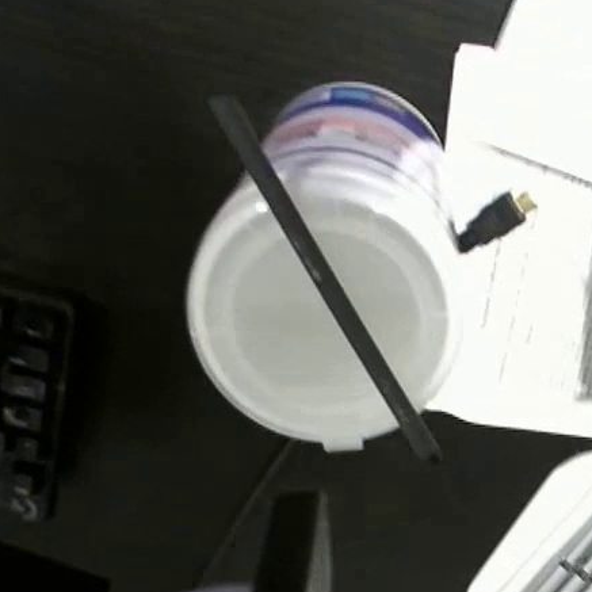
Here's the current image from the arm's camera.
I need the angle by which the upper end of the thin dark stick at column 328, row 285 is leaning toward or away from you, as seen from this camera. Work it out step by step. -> Ends: upper column 216, row 95; lower column 433, row 462
Axis, lower to upper (right, down, forward): [-0.50, -0.82, -0.27]
Result: toward by 17°
